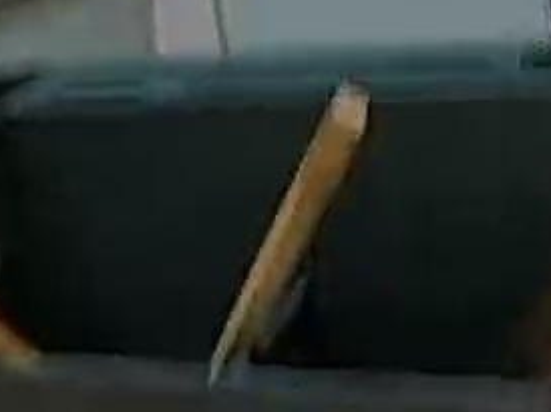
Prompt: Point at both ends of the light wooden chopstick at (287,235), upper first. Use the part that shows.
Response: (363,89) and (215,383)

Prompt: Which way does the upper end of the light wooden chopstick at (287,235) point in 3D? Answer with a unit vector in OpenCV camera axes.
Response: x=0.32, y=-0.65, z=-0.69

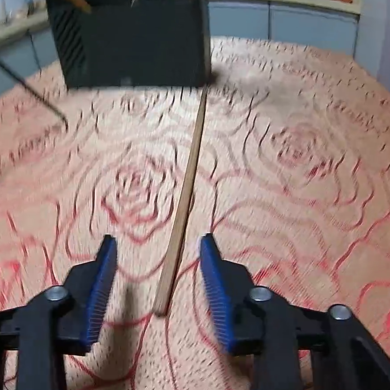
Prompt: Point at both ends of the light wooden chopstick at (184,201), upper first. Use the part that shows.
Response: (205,86) and (159,316)

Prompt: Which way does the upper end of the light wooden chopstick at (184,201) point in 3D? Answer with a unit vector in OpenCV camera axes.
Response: x=0.11, y=-0.70, z=0.71

